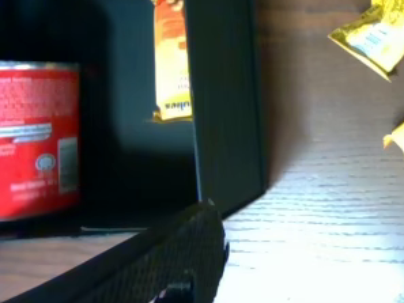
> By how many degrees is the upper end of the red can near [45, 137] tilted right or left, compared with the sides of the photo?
0°
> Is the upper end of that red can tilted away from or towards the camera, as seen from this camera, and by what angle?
3° towards
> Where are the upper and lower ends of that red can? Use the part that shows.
[45, 62] and [45, 214]
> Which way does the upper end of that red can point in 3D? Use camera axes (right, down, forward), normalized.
[-0.05, -0.99, -0.10]
